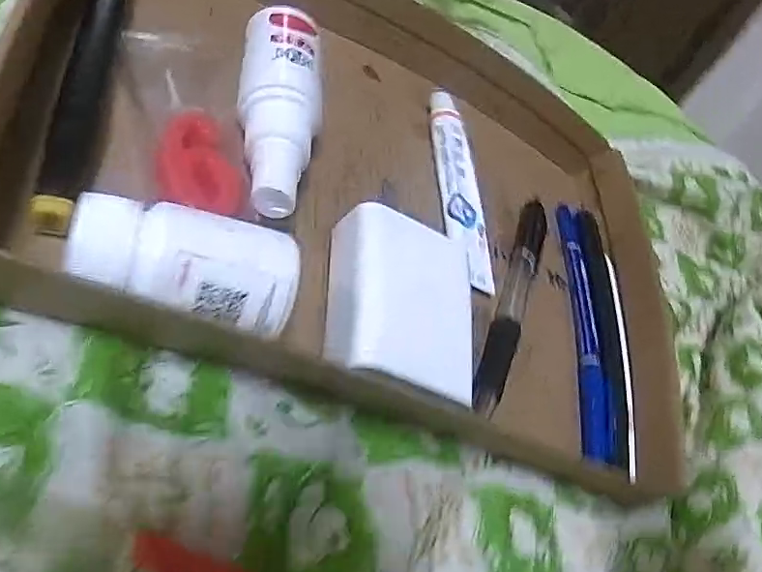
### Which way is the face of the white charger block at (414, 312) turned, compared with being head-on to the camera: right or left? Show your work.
Normal (right, down, forward): [0.58, -0.37, -0.73]
Result: Right

